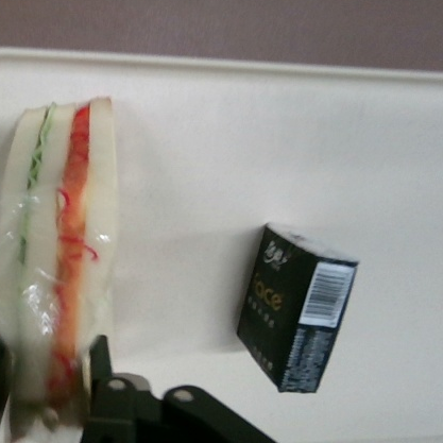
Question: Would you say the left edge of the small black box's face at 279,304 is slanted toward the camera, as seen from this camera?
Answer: No.

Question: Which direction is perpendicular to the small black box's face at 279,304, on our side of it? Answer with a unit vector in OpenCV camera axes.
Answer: (-0.90, -0.14, -0.40)

